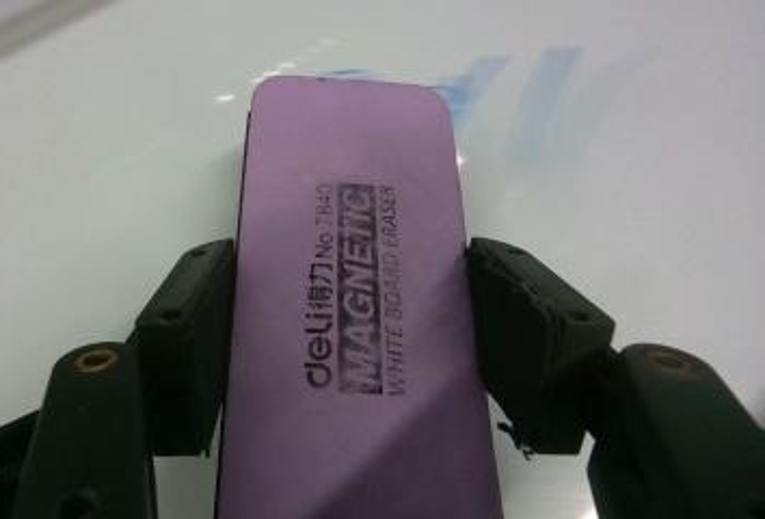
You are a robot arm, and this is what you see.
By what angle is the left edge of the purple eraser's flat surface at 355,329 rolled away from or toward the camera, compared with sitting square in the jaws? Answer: 4 deg toward
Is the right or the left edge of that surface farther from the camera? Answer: right
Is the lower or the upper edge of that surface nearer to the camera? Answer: lower
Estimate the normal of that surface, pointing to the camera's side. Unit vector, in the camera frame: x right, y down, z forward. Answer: x=0.21, y=-0.39, z=-0.90
